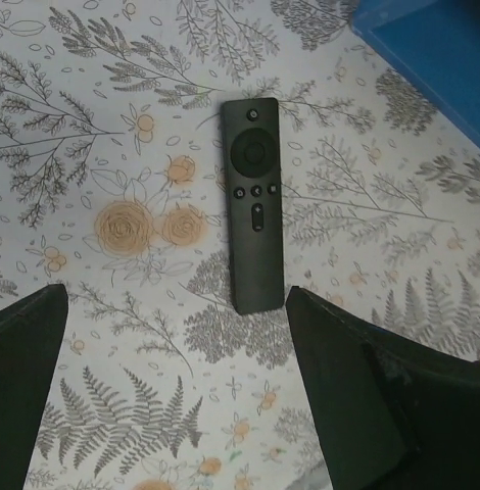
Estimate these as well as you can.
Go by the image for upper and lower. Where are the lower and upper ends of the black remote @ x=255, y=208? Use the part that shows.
x=256, y=314 and x=254, y=99
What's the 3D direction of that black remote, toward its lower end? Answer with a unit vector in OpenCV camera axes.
x=0.02, y=0.96, z=0.26
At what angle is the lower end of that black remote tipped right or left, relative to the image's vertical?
right by 1 degree
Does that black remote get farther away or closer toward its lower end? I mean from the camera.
farther away
